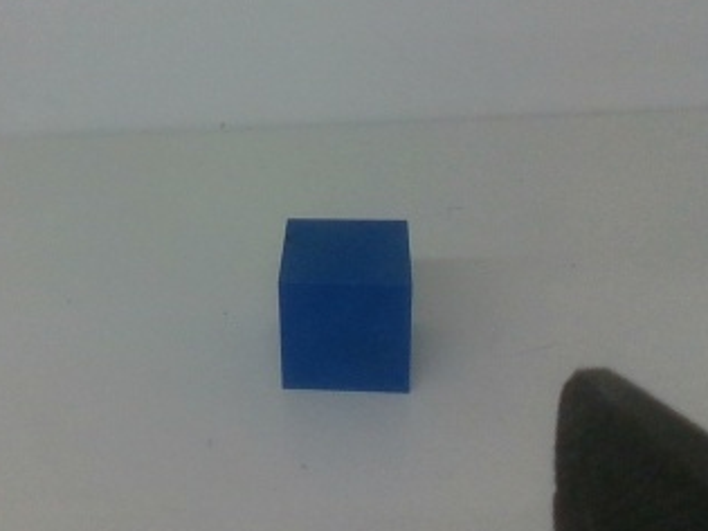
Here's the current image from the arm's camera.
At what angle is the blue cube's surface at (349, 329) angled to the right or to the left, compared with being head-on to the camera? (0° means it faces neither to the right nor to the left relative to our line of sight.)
to the left by 2°

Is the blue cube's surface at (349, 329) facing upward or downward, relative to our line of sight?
downward

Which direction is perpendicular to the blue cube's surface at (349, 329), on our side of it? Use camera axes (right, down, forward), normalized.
[-0.03, 0.57, -0.82]

